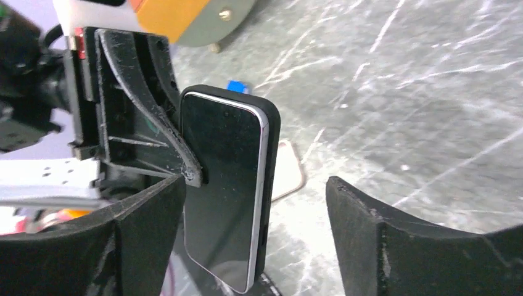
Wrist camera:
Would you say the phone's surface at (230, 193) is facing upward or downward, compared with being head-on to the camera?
Down

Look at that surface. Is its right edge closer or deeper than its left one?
Closer

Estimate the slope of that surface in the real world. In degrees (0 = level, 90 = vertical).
29°

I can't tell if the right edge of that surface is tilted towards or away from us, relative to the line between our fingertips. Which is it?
Towards

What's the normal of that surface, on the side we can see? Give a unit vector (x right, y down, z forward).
[-0.56, 0.26, -0.78]

